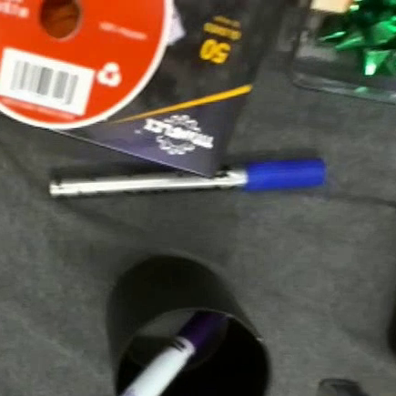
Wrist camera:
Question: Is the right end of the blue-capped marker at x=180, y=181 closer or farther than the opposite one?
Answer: Farther

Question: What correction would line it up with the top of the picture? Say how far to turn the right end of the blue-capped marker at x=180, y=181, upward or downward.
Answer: Turn it downward by 3°

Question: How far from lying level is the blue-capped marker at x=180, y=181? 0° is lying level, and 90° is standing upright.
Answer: 0°

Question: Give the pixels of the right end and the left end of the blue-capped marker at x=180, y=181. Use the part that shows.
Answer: x=325, y=173 and x=49, y=189

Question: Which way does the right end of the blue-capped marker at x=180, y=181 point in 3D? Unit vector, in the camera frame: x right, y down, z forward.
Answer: (0.99, -0.03, 0.17)

